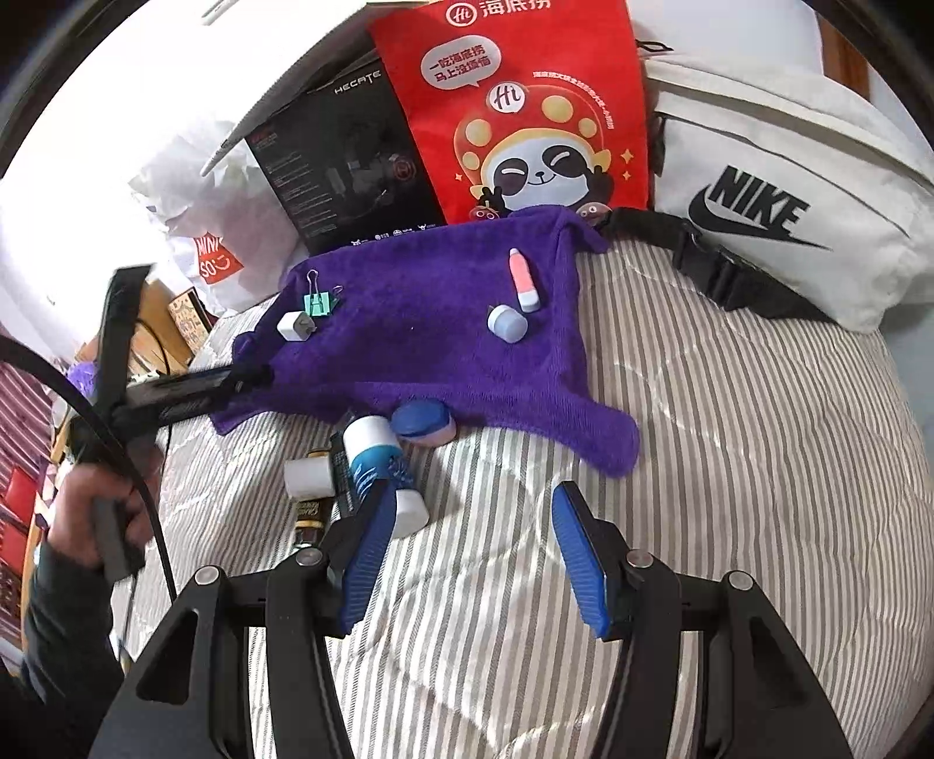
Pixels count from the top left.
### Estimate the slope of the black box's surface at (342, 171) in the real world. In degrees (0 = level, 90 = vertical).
90°

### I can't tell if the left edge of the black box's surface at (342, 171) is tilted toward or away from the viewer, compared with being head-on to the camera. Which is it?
Away

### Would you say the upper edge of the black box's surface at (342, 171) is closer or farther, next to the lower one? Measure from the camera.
Closer

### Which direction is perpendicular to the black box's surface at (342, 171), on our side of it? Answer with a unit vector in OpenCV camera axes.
[-0.16, 0.79, -0.59]

